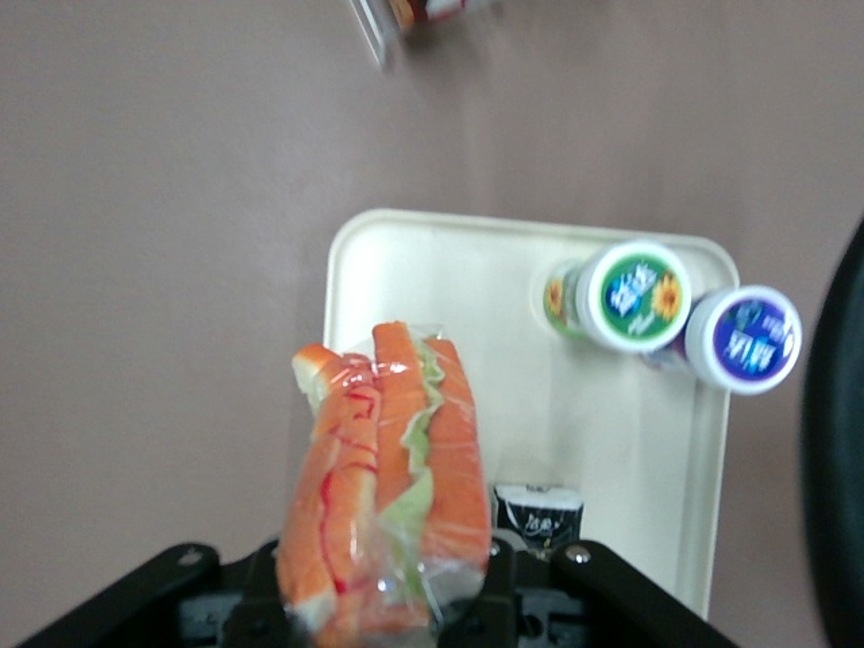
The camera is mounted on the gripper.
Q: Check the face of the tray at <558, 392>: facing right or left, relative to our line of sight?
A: Right.
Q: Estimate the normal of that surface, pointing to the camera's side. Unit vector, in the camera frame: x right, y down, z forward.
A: [0.08, 0.05, -1.00]
